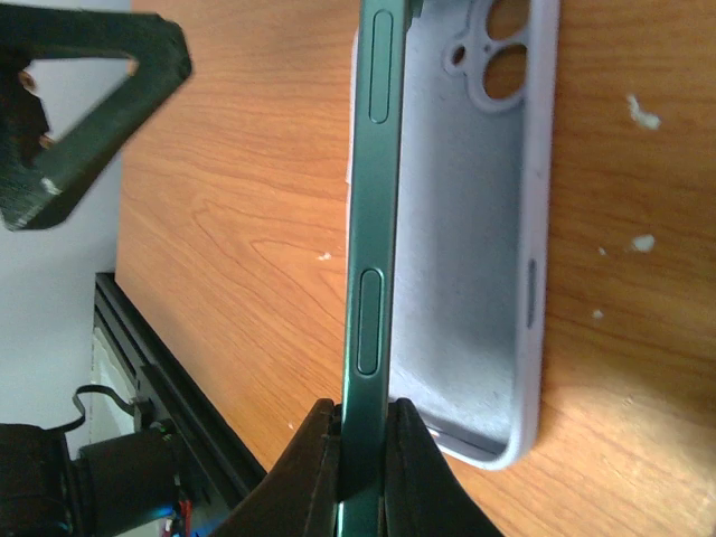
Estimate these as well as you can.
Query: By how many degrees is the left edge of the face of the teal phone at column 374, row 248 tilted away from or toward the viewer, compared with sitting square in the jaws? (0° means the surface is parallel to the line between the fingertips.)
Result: 2° away from the viewer.
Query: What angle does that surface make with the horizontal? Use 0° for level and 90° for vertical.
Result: 45°.
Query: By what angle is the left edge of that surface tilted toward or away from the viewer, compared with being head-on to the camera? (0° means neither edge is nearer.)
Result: 1° away from the viewer.
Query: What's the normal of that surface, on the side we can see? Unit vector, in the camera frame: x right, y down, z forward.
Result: [-0.05, 0.08, -1.00]
